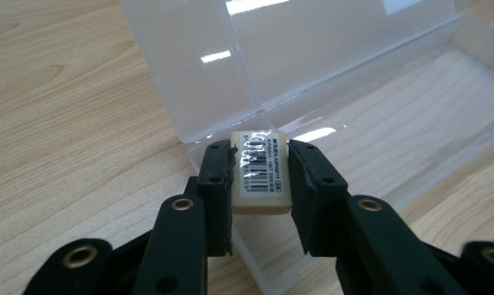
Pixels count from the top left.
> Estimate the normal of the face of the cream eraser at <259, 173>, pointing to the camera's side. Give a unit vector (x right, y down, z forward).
[0.06, -0.53, -0.85]
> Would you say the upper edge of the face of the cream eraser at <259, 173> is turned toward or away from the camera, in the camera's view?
Away.
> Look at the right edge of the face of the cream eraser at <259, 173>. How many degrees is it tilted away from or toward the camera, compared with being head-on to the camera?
Away by 7 degrees.
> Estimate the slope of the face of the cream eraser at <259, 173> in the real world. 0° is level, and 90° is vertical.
1 degree.
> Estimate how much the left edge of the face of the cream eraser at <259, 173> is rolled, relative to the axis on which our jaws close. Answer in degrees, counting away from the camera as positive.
-1
